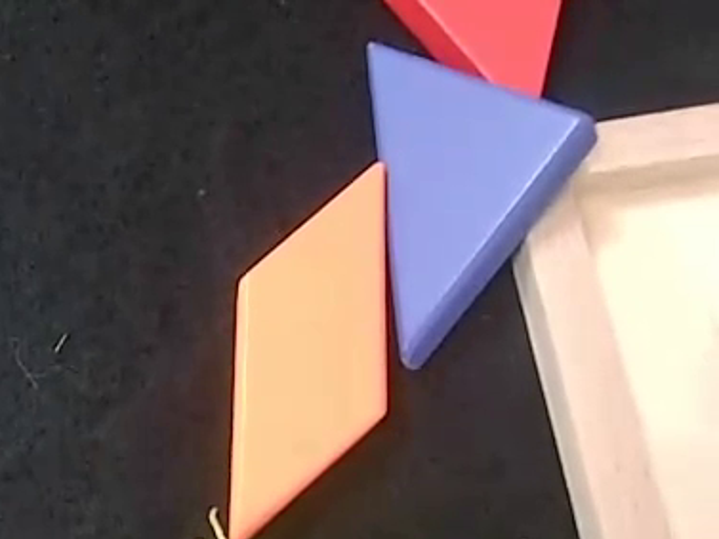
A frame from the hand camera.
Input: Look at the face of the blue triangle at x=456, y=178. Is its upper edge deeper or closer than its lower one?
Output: Deeper.
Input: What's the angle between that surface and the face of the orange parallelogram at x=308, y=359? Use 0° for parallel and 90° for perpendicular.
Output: 16 degrees.
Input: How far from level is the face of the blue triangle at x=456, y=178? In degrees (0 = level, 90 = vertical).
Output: 35 degrees.
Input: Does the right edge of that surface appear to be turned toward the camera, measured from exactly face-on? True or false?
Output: True.
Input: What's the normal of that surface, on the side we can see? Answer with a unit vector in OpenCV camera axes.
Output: x=-0.46, y=-0.37, z=-0.80
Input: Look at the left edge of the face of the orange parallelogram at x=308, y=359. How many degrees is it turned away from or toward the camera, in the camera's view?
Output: Away from the camera by 15 degrees.
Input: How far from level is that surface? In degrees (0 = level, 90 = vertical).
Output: 18 degrees.
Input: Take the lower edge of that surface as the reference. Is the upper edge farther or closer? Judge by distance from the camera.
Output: Farther.
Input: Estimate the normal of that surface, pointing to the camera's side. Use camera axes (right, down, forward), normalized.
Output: x=-0.19, y=-0.44, z=-0.88
